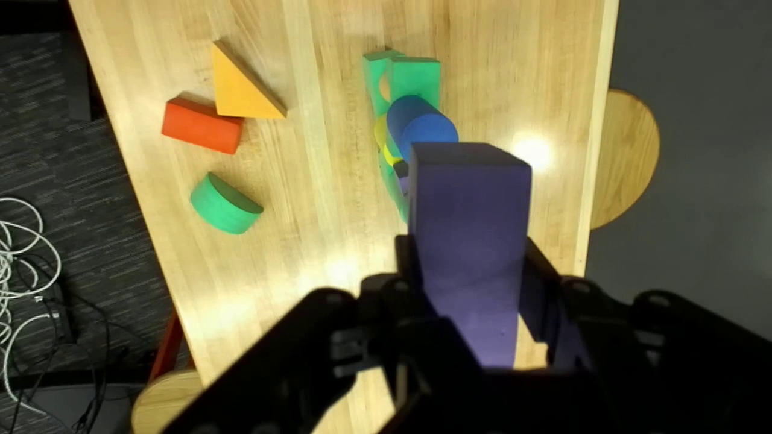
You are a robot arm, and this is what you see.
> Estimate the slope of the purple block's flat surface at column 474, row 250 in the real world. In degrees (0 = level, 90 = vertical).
14 deg
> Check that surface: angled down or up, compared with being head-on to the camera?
down
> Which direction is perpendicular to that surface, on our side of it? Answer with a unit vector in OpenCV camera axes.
x=0.03, y=0.22, z=-0.98
